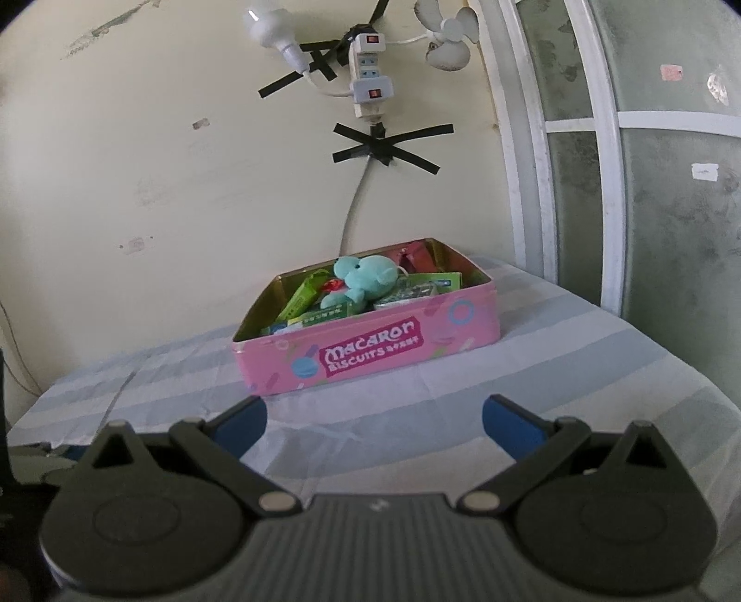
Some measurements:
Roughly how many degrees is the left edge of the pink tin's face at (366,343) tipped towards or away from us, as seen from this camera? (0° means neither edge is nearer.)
Towards us by 4 deg.
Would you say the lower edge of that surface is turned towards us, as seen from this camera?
No.
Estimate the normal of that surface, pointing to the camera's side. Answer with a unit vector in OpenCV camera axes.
(0.07, 0.32, -0.95)
